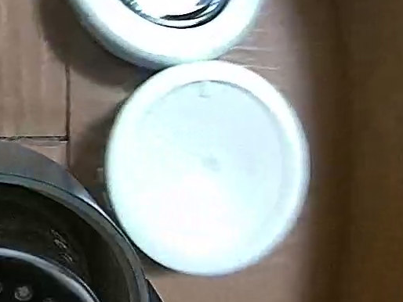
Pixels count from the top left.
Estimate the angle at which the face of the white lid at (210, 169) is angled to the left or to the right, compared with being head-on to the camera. to the right by 17°
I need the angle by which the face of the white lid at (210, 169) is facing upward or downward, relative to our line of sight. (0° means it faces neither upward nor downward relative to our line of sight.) downward by 2°
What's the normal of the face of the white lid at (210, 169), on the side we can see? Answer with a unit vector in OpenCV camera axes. [0.27, -0.01, -0.96]
